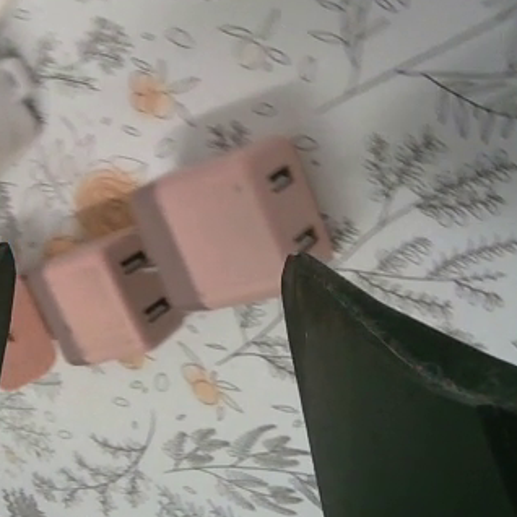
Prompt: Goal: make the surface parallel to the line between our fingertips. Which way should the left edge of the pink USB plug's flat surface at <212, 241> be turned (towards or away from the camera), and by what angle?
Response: turn it 35 degrees towards the camera

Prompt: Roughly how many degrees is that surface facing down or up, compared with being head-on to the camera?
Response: 27 degrees down

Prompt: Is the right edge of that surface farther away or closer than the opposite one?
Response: closer

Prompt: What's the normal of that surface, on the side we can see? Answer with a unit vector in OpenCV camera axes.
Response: x=-0.45, y=0.41, z=-0.80

